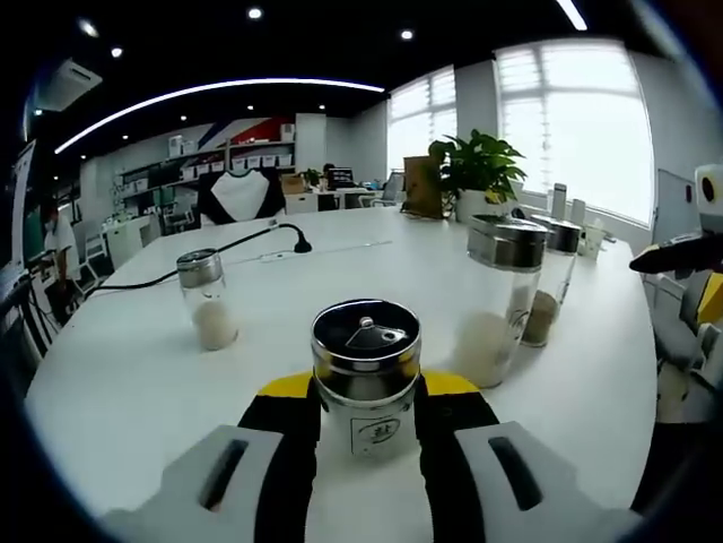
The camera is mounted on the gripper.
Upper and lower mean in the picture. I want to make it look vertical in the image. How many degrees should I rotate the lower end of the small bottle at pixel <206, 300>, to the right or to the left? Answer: Turn it 16 degrees to the left
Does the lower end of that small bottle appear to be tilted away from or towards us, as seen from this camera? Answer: Away from us
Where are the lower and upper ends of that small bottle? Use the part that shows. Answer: <222, 347> and <195, 250>
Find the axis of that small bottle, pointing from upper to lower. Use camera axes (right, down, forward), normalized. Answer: x=0.04, y=0.94, z=0.33
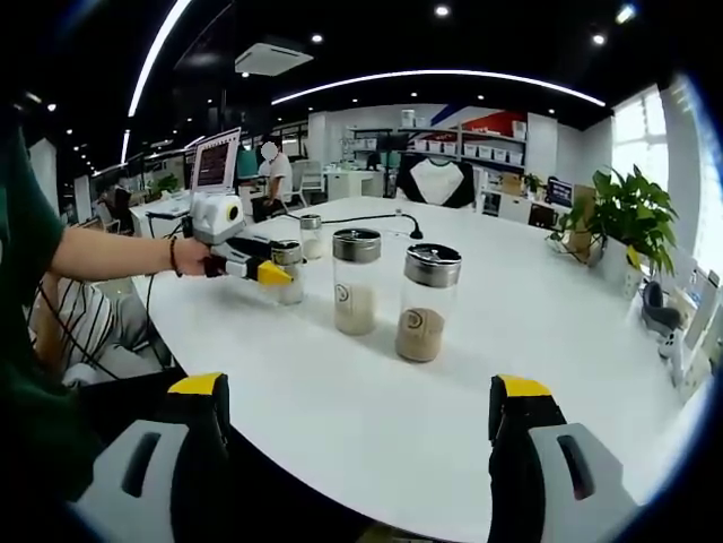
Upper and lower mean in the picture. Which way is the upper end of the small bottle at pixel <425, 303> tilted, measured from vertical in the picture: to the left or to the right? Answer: To the right
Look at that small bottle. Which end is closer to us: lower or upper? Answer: The upper end
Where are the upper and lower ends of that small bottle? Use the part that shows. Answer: <436, 244> and <412, 361>
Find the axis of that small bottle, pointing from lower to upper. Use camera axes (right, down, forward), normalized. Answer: x=0.04, y=-0.90, z=-0.43
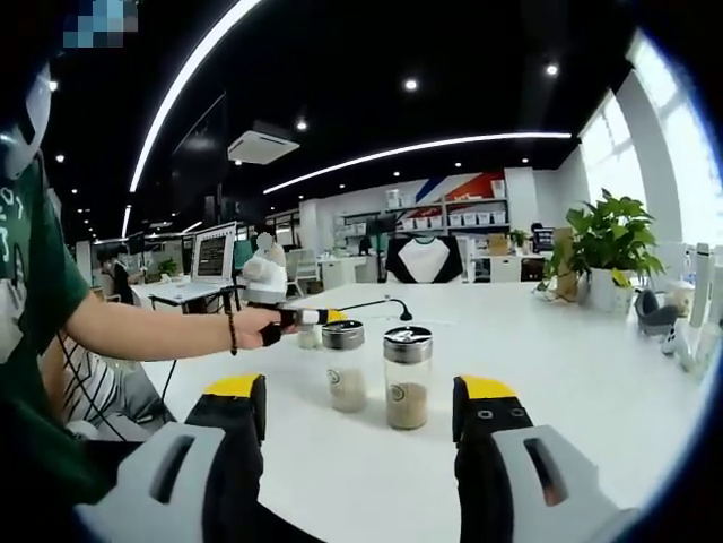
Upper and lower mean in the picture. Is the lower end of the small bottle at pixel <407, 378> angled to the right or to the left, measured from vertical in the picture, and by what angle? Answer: 0 degrees
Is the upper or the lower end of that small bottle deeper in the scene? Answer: The lower end
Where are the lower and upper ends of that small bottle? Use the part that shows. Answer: <406, 429> and <406, 326>
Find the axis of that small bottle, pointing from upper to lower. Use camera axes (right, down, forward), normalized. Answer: x=0.08, y=0.99, z=0.09
